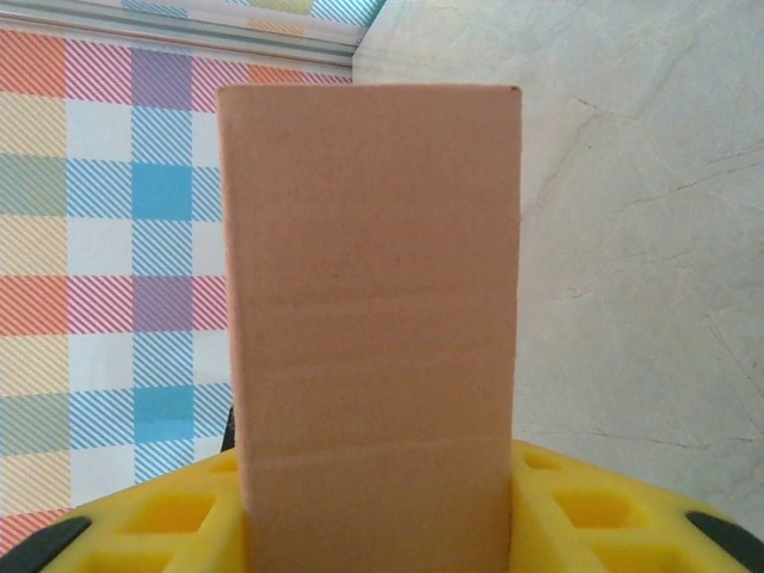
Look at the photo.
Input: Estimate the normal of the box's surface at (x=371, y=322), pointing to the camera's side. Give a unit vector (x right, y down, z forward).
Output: x=0.15, y=0.13, z=-0.98
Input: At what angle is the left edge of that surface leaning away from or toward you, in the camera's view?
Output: 7° toward.
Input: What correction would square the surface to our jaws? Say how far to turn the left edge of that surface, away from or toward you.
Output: Turn it 8° away from me.
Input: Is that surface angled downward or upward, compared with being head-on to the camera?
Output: Down.
